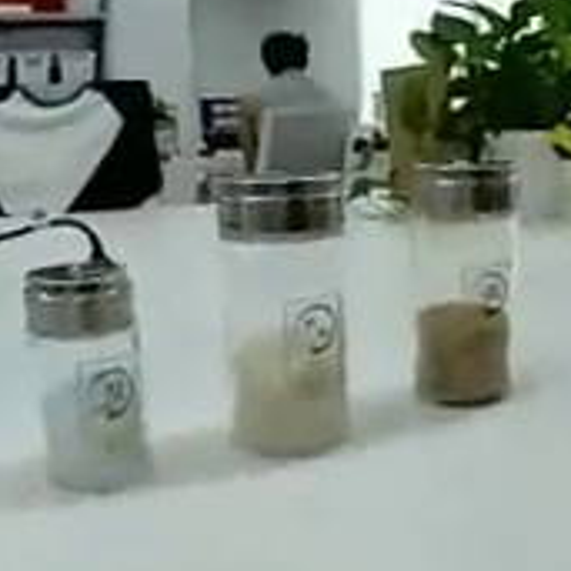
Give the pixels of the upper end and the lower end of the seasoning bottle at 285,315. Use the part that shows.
273,175 and 296,454
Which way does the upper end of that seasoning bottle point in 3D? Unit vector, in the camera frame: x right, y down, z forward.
[-0.08, -0.98, -0.20]
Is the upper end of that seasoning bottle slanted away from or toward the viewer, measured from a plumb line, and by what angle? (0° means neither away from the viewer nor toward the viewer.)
2° away.
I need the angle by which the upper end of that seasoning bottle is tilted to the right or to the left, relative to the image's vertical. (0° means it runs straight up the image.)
5° left.
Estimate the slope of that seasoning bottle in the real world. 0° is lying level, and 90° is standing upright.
86°.
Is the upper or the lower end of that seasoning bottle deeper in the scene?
Lower.
